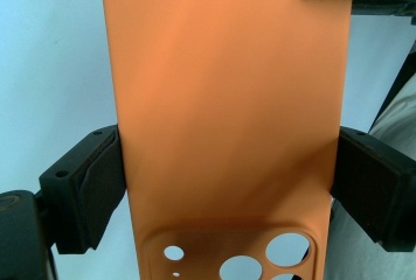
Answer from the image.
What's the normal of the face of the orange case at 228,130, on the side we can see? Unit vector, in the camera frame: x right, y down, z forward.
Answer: [0.01, 0.25, -0.97]
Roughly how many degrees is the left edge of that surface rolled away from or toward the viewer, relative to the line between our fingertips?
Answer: Toward the viewer by 1 degree.
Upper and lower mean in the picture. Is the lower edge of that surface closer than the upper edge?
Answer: No.
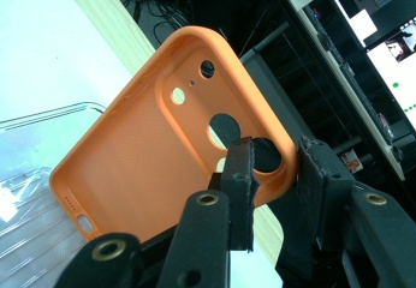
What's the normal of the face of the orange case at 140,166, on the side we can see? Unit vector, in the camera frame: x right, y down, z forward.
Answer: [-0.44, 0.28, -0.85]
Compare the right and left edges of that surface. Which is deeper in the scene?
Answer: The left edge.
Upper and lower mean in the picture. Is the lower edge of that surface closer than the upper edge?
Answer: No.
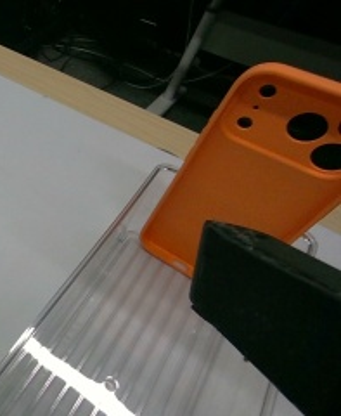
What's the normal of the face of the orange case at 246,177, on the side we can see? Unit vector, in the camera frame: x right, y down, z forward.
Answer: [-0.31, 0.51, -0.80]
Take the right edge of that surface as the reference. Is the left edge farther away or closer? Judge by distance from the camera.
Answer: Farther away.
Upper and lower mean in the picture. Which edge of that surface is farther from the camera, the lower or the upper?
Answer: The lower edge.
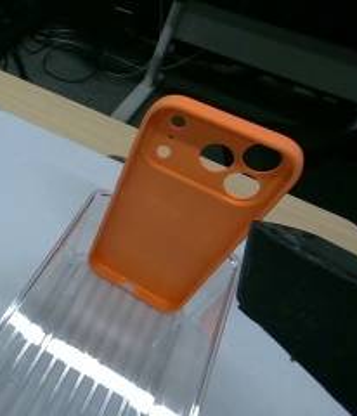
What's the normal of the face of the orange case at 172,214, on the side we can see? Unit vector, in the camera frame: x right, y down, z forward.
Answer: [-0.26, 0.57, -0.78]
